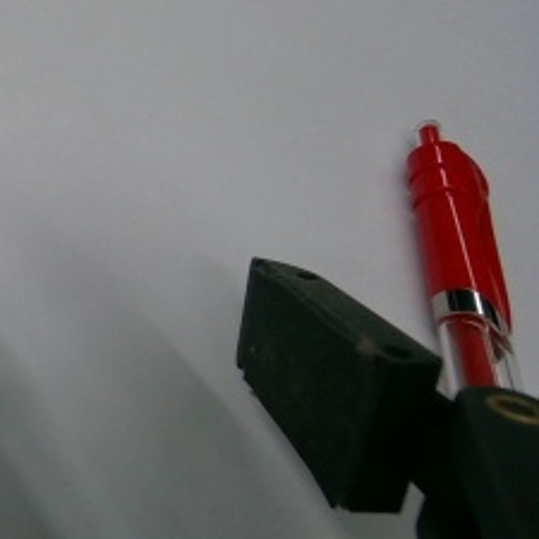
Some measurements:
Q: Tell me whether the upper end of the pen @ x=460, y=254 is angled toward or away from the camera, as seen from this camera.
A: Away
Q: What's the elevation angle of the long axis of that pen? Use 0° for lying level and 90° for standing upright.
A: 2°
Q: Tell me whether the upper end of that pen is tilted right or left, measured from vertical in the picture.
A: Left
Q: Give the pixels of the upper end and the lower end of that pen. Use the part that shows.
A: x=434, y=121 and x=488, y=395
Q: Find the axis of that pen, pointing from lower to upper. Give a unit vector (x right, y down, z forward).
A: x=0.01, y=-0.87, z=0.48
